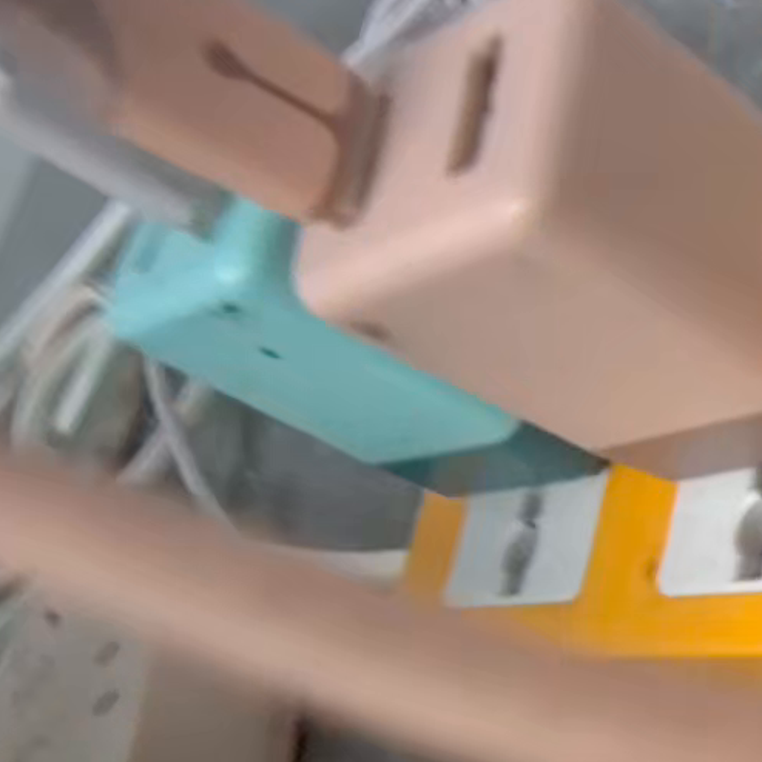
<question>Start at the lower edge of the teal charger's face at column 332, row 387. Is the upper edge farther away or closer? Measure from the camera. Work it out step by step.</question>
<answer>Normal (right, down, forward): [-0.33, 0.87, -0.36]
Result: closer</answer>
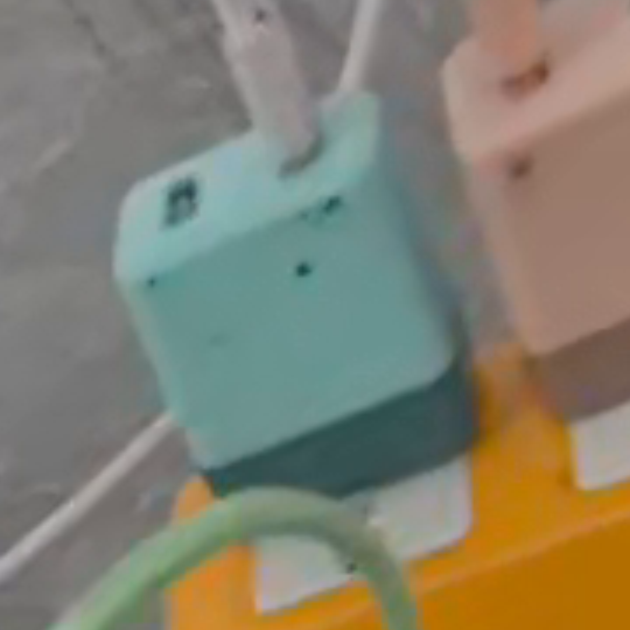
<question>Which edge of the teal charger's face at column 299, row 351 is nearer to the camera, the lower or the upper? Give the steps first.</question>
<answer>Normal (right, down, forward): [-0.05, 0.49, -0.87]
Result: upper</answer>
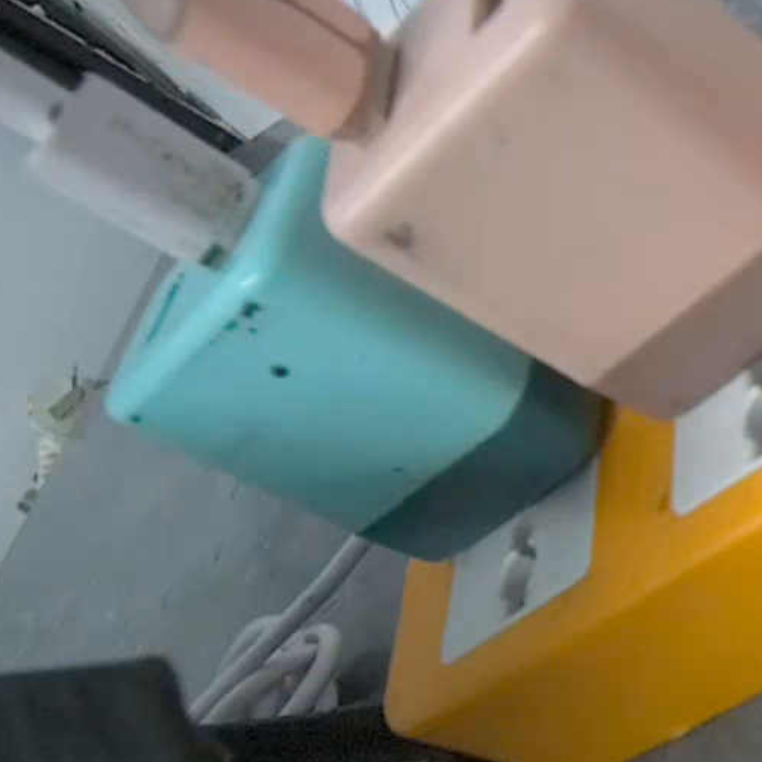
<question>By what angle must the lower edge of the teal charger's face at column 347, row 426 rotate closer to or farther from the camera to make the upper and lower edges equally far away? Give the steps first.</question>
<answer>Normal (right, down, forward): [-0.21, 0.73, -0.65]
Result: turn it 51 deg closer to the camera</answer>
